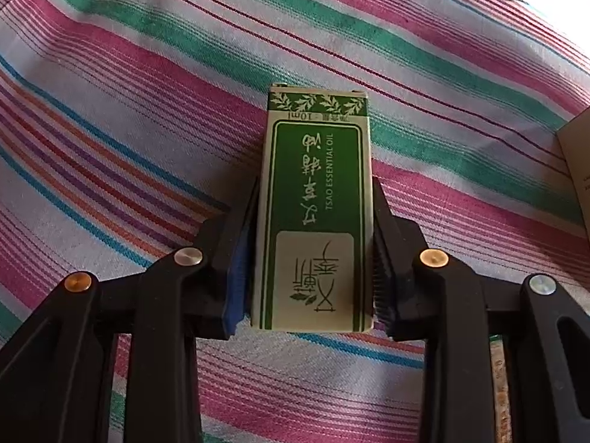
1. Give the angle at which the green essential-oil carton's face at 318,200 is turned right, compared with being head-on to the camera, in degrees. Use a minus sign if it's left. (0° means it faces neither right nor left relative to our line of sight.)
3
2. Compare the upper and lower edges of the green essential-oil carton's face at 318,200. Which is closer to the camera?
lower
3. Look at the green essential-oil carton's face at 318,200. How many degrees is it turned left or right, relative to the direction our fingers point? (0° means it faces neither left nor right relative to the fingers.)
2° right
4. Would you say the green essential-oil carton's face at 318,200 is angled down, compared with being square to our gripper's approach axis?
nope
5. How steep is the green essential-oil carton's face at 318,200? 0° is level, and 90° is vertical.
8°
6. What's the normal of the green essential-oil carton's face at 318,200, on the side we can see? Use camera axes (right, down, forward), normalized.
[0.00, -0.17, -0.99]
